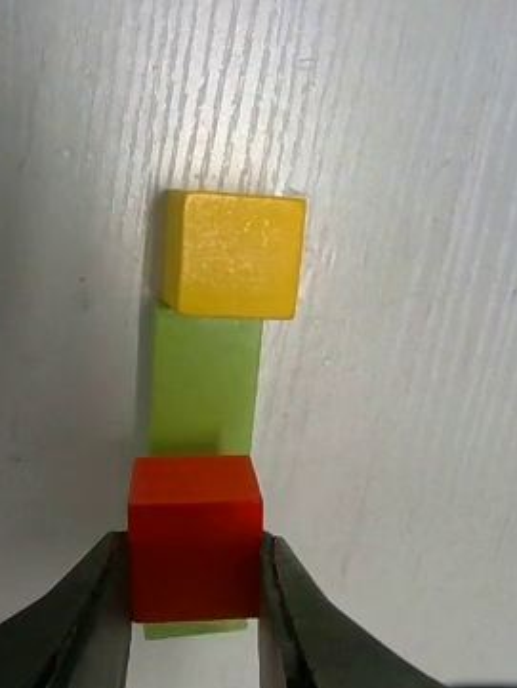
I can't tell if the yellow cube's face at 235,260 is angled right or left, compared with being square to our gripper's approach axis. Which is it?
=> Right
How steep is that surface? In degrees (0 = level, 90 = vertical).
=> 1°
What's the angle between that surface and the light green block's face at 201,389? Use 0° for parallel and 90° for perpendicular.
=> 5°
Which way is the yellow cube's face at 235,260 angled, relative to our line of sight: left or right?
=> Right
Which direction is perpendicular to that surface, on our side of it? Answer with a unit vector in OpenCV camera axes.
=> [0.23, 0.20, -0.95]
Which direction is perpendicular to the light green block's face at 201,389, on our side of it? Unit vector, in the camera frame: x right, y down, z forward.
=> [0.21, 0.28, -0.94]
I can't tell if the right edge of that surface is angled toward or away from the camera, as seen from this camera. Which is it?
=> Away
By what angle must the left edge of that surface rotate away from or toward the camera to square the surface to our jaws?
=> Turn it away from the camera by 10°
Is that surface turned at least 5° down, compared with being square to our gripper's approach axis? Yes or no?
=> No
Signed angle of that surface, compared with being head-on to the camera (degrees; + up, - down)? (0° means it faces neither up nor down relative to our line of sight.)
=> -20
